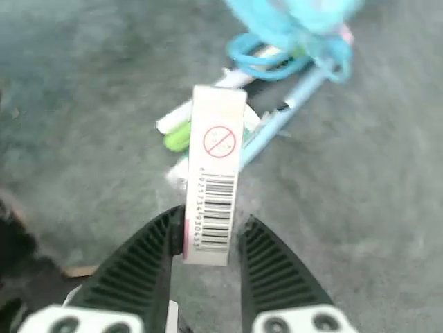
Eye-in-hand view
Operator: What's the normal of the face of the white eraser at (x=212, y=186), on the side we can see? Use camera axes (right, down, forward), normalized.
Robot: [-0.01, 0.35, -0.94]
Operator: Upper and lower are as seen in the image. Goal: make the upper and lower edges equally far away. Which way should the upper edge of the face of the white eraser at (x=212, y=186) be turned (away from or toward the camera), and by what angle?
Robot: turn it 24° away from the camera
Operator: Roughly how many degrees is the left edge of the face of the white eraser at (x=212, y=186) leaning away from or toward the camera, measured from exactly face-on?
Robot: 2° away
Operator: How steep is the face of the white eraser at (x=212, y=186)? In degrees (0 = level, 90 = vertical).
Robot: 13°
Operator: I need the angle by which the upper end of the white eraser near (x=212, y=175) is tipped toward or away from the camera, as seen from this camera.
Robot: 24° toward
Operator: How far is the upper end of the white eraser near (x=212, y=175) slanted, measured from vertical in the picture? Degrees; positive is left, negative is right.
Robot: -5
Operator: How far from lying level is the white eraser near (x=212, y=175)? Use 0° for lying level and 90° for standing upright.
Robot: 12°
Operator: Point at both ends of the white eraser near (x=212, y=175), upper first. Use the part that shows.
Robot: (x=219, y=87) and (x=205, y=264)
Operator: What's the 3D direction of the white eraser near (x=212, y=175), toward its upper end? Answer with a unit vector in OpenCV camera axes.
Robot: [0.08, -0.93, -0.35]
